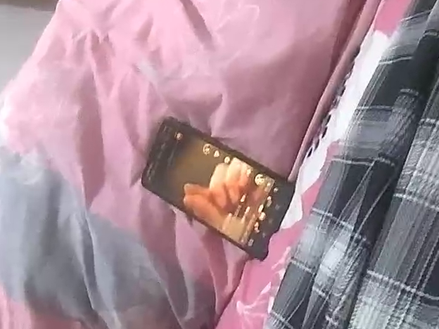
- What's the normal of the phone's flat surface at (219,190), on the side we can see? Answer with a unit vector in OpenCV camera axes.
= (-0.57, 0.02, -0.82)
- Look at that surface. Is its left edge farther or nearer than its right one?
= Farther.
